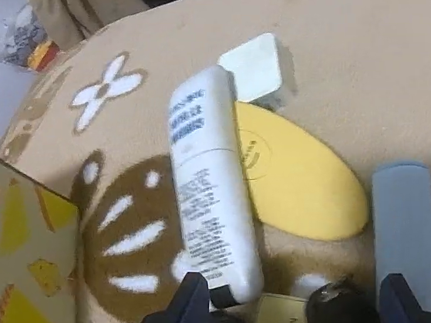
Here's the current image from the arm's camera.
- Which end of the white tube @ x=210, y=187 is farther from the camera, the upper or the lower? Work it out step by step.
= Ends: lower x=233, y=305; upper x=193, y=68
Axis, upper to lower (right, down, forward): x=0.15, y=0.89, z=-0.43
Result: Upper
